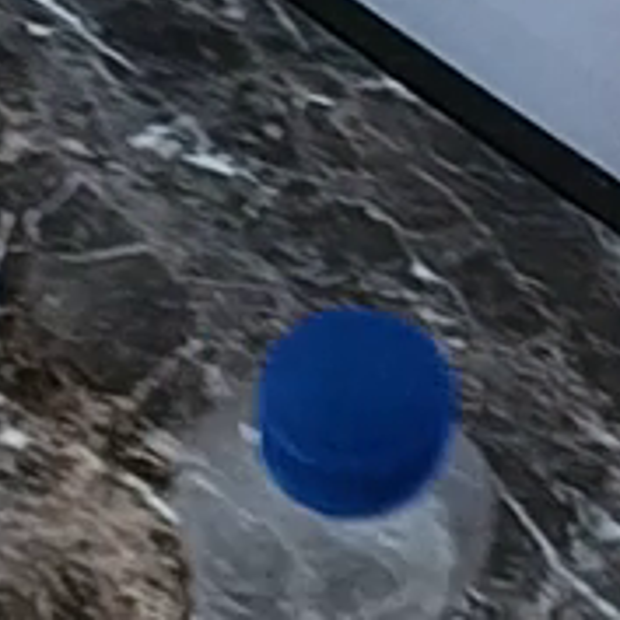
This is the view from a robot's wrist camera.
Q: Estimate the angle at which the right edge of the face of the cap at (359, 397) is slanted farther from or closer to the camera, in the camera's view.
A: 8° farther.
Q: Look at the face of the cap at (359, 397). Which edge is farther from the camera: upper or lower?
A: Upper.
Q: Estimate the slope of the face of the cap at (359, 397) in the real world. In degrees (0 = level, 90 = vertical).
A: 6°.
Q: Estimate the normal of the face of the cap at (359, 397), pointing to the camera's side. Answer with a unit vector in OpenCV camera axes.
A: [0.09, -0.38, -0.92]
